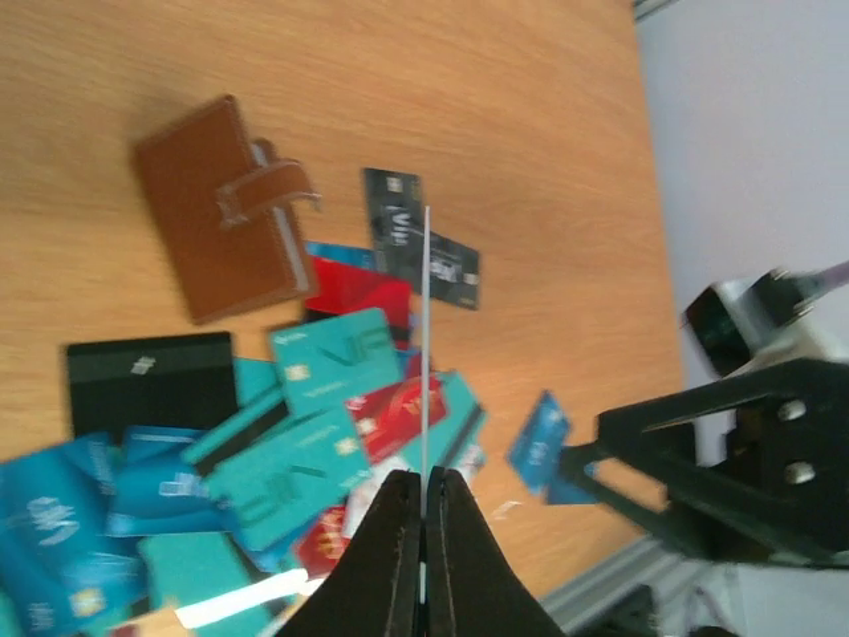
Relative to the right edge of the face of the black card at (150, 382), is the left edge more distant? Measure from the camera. No.
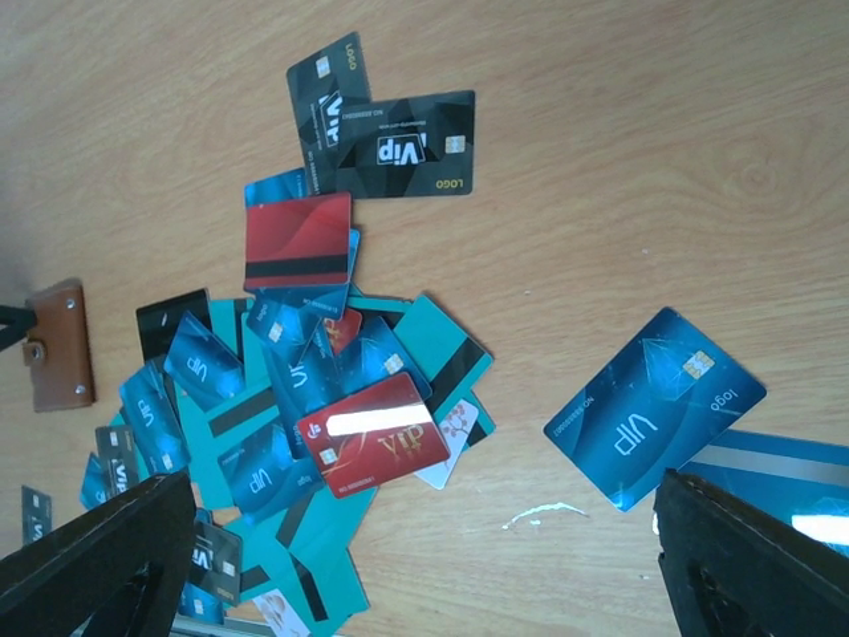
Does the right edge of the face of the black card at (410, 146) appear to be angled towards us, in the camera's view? Yes.
